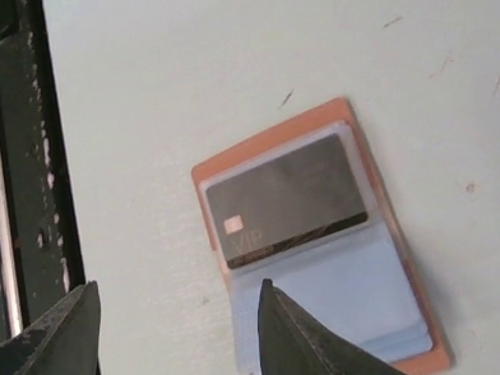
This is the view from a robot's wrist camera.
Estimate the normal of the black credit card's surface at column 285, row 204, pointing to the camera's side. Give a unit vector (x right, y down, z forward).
(-0.35, -0.24, -0.91)
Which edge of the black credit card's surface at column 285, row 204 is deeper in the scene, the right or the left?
Left.
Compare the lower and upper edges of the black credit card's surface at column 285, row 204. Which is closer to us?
Lower.
